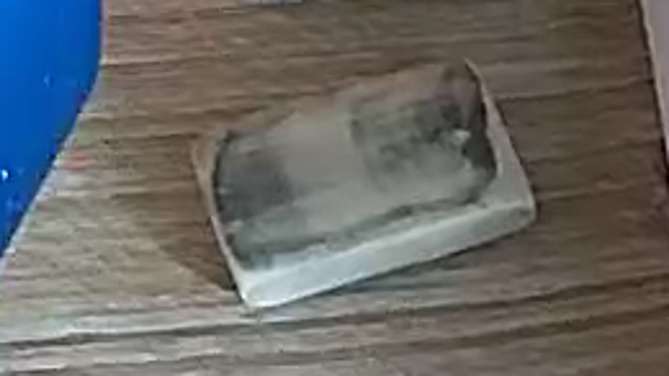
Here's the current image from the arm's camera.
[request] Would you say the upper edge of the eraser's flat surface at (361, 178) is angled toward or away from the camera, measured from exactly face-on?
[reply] Away
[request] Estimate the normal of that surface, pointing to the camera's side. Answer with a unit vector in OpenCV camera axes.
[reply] (-0.10, -0.44, -0.89)
